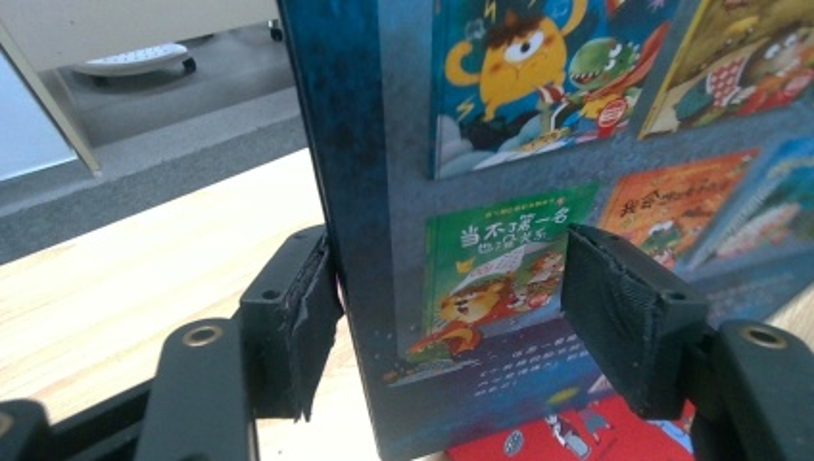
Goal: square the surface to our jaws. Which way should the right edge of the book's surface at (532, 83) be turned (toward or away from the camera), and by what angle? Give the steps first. Normal (right, down, forward): x=0.26, y=0.65, z=-0.71
Line between the fingertips: x=1.00, y=0.00, z=0.00
Result: turn it 15 degrees toward the camera
